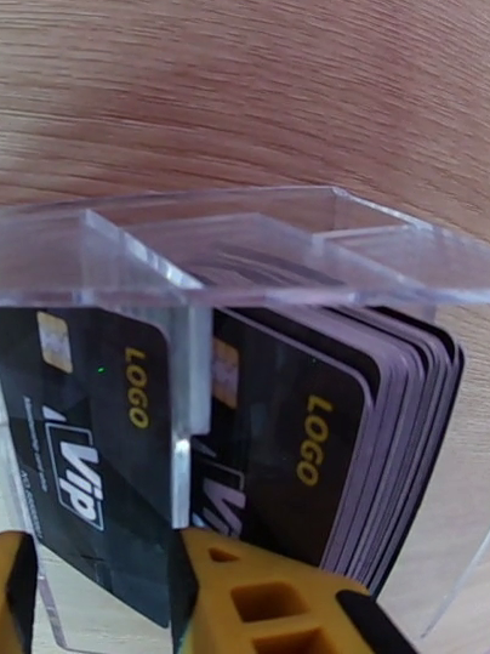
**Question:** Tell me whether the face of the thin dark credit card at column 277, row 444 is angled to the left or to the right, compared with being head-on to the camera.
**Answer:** Left

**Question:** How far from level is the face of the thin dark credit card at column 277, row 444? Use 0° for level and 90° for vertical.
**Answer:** 46°

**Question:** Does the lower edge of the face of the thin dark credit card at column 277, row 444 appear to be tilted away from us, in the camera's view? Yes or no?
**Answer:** Yes

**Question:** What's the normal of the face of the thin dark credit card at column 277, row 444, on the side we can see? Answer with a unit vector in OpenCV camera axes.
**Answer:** x=-0.53, y=0.30, z=-0.79

